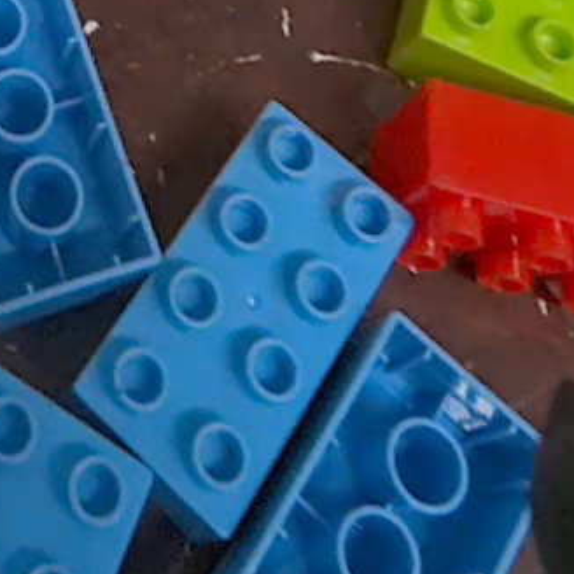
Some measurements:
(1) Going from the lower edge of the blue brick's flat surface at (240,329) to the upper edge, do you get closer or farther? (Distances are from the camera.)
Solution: Farther
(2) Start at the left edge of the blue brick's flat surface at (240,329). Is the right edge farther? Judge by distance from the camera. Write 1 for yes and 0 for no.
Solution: 1
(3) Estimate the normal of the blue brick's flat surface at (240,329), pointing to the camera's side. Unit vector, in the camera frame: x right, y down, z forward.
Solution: (0.30, -0.22, -0.93)
